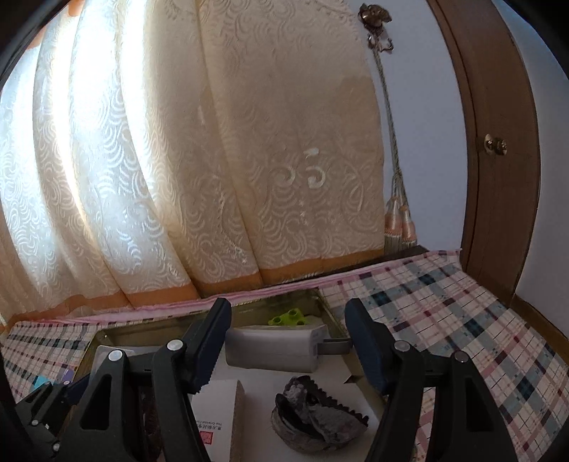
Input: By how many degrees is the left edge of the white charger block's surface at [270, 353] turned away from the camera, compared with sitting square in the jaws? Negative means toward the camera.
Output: 14
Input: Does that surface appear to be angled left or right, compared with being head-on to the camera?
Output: Left.
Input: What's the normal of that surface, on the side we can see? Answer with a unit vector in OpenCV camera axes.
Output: [-0.24, -0.14, -0.96]
